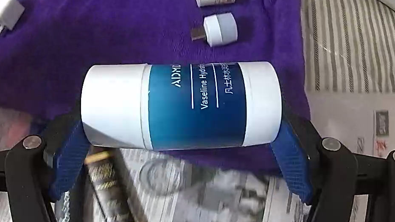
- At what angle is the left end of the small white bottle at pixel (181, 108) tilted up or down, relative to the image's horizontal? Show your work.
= Ends: left (81, 105); right (281, 103)
Result: down by 1°
